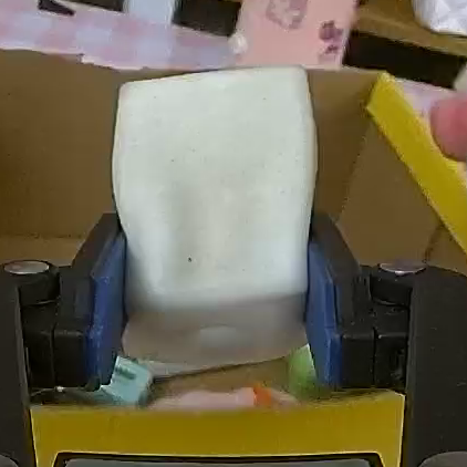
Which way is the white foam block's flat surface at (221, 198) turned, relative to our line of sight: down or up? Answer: Up.
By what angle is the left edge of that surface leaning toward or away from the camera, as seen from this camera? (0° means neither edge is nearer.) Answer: 2° away from the camera.
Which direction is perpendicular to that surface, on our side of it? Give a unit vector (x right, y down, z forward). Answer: [-0.02, -0.22, -0.98]
